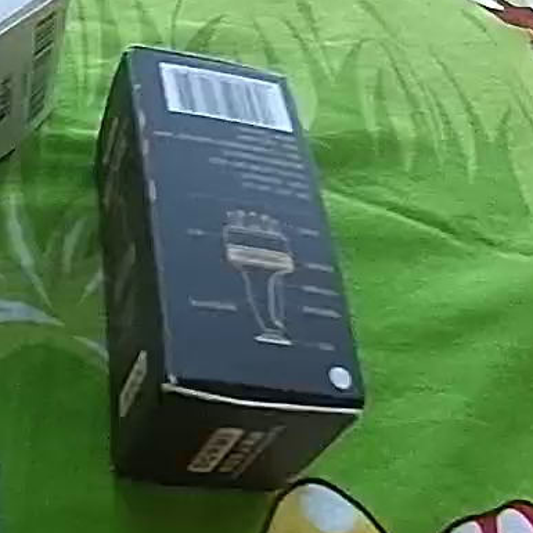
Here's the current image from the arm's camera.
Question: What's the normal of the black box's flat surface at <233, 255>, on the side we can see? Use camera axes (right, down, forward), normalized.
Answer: x=0.37, y=-0.57, z=-0.73

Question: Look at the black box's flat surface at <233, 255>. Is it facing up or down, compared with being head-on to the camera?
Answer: Up.

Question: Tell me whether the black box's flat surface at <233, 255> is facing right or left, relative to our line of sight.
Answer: Right.

